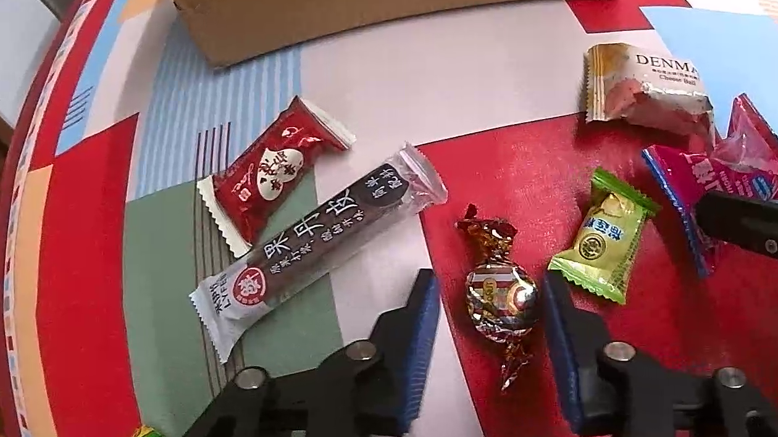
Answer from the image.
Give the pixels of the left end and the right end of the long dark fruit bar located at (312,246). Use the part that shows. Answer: (197,330) and (433,165)
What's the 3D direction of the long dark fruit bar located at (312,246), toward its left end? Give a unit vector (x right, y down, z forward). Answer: (-0.83, 0.56, -0.07)
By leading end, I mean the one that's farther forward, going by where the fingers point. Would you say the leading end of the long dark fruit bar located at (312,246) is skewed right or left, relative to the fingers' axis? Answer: right
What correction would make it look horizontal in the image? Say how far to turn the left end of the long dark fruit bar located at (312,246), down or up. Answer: turn it up by 35 degrees
